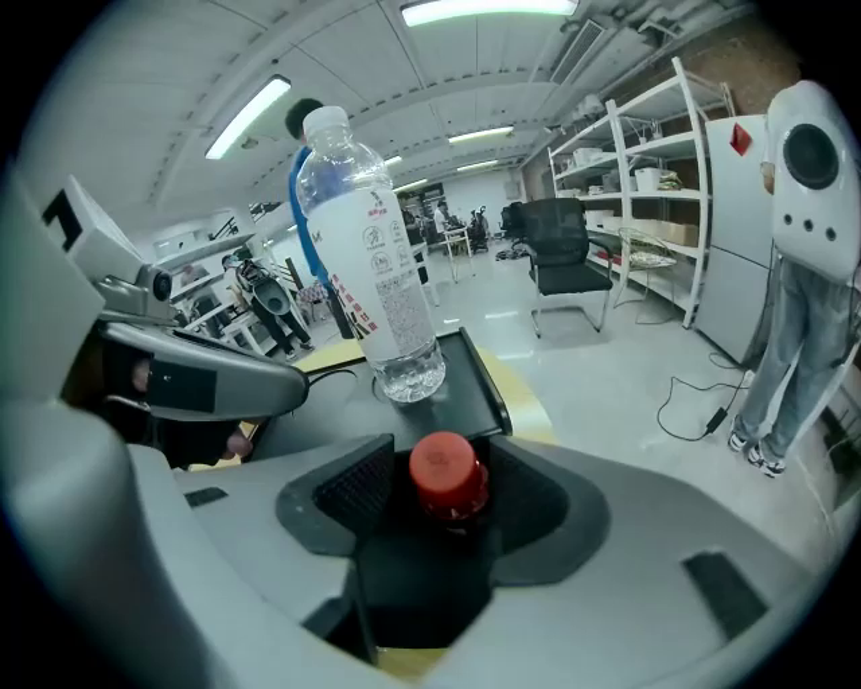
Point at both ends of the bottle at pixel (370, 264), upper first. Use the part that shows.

(324, 107) and (421, 399)

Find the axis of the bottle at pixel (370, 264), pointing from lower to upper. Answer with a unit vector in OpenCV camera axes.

[-0.25, -0.84, -0.48]

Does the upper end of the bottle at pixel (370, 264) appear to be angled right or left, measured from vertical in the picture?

left

